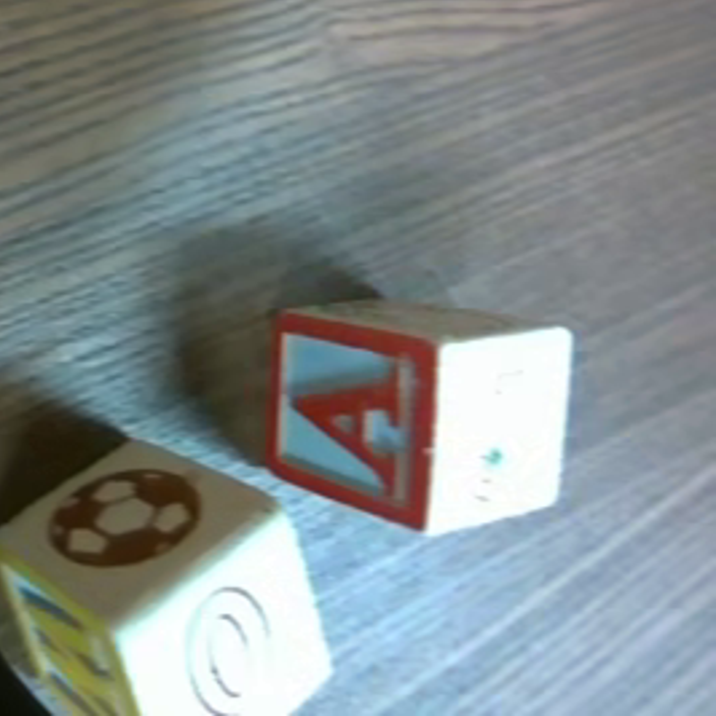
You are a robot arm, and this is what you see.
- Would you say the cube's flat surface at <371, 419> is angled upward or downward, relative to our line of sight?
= down
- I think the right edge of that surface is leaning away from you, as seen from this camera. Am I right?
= no
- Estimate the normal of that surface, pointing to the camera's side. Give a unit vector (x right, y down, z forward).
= (-0.62, 0.11, -0.78)
